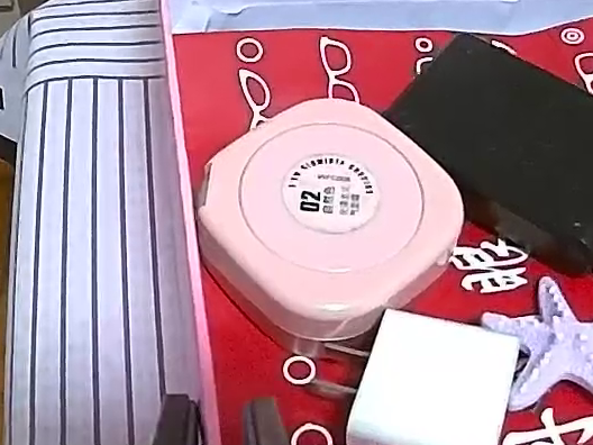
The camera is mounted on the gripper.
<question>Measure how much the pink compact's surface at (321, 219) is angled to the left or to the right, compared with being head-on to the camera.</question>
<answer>To the right by 7°.</answer>
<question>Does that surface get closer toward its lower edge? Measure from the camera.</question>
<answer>Yes.</answer>
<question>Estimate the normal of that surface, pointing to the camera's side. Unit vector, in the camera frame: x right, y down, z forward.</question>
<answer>[0.08, -0.55, -0.83]</answer>
